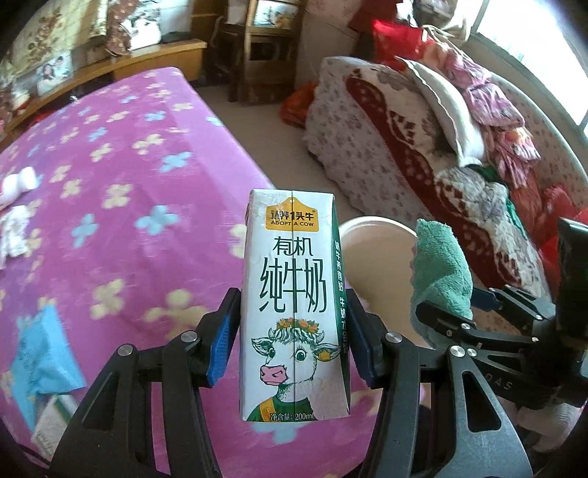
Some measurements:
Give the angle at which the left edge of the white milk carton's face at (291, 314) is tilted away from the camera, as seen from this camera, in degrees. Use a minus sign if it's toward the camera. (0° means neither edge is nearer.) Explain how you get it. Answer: Normal (right, down, forward): x=0.10, y=-0.45, z=-0.89
Result: -5
